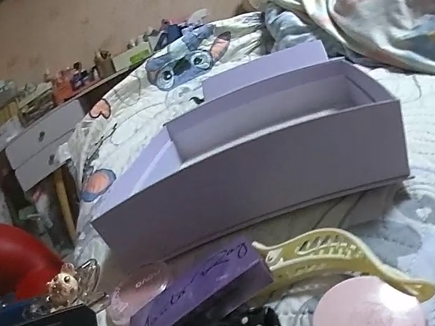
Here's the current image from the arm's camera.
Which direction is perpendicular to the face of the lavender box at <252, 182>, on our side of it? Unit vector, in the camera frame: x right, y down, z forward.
x=-0.13, y=0.38, z=-0.92
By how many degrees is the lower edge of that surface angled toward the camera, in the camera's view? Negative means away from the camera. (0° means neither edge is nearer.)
-26
